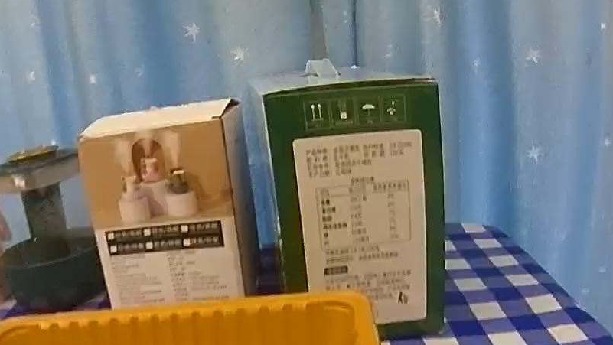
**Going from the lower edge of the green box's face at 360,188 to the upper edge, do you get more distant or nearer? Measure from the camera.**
Nearer.

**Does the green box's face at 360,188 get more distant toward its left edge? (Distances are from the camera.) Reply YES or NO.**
NO

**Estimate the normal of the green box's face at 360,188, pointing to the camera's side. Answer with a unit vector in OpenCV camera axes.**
x=0.11, y=0.20, z=-0.97

